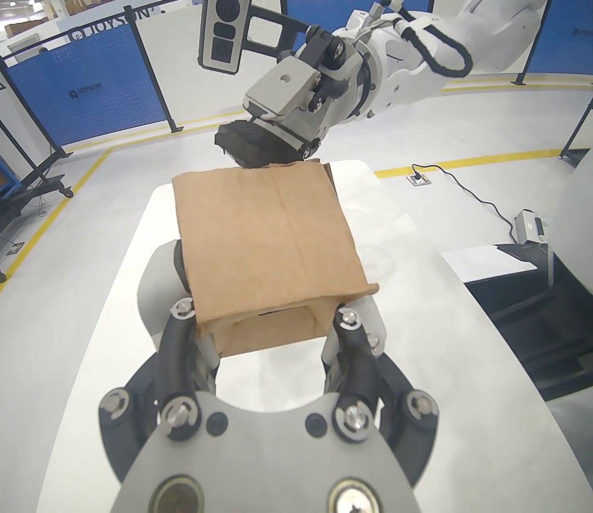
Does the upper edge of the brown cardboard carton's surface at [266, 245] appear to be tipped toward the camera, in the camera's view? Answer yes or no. No.
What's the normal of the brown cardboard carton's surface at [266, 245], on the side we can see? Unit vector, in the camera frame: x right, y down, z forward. [0.15, -0.50, -0.85]
